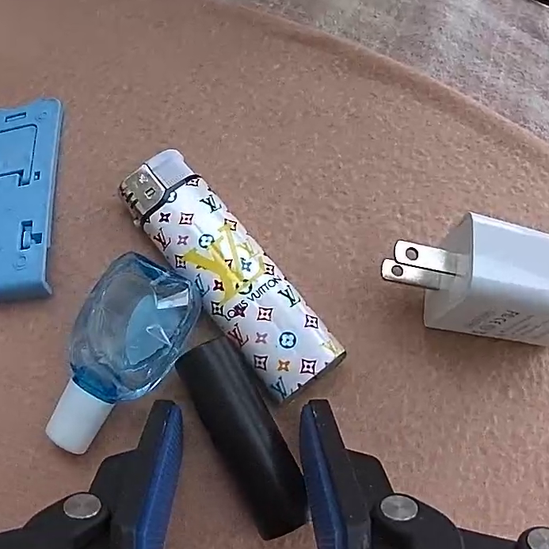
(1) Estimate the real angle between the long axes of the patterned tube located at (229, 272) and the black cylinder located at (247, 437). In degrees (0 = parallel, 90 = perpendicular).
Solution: 11 deg.
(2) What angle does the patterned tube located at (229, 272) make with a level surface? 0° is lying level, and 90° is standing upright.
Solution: 0 deg.
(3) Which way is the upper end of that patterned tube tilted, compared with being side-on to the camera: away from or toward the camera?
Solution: Away.
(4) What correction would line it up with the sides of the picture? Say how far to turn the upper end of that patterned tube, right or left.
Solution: Turn it 37 deg right.
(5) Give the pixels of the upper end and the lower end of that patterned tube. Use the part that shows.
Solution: (146, 160) and (312, 383)
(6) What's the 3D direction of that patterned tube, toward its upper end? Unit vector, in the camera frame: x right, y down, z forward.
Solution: x=-0.59, y=-0.76, z=0.26
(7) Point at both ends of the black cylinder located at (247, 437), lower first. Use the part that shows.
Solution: (292, 530) and (202, 343)
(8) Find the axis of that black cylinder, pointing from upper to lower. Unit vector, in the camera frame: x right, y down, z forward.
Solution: x=0.44, y=0.87, z=-0.23
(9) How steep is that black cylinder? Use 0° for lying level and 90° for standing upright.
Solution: 4 deg.
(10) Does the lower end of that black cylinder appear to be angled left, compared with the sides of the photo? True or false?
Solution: False.
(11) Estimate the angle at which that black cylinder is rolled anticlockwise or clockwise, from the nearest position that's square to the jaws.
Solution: 29 deg anticlockwise.
